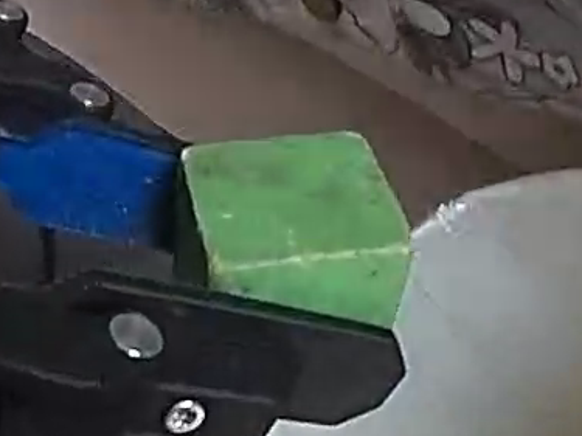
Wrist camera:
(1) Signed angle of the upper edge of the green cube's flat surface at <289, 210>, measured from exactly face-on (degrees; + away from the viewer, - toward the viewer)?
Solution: 52
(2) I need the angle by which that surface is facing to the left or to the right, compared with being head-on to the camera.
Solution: 5 deg right.
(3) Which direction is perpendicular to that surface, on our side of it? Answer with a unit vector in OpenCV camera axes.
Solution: (0.05, -0.79, -0.62)
